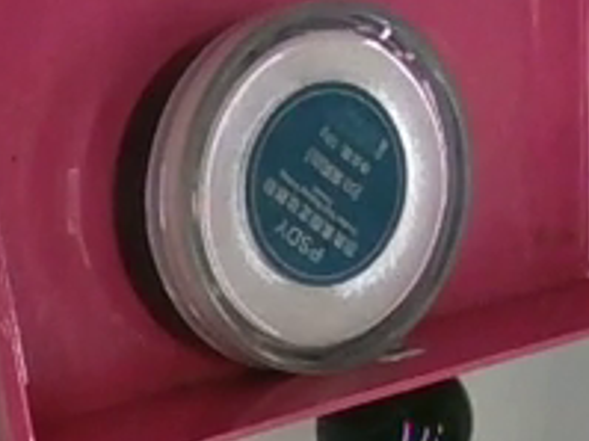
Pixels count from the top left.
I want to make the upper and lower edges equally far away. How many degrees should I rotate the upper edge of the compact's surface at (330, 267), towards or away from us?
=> Turn it 11° towards us.
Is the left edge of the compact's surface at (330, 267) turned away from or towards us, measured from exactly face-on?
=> Towards.
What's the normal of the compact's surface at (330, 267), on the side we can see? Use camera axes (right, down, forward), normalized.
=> [0.54, -0.19, -0.82]
